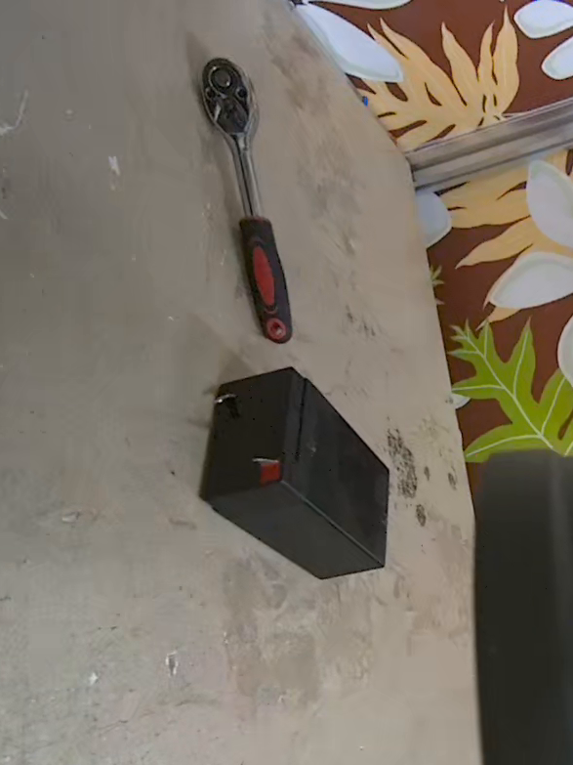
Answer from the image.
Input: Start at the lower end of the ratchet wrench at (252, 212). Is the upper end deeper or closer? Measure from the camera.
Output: deeper
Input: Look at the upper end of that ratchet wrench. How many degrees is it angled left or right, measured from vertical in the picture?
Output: left by 12°
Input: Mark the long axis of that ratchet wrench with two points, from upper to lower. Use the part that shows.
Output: (221, 58) and (279, 342)
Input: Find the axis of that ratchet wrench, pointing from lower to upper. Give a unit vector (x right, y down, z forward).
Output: (-0.14, -0.96, 0.26)
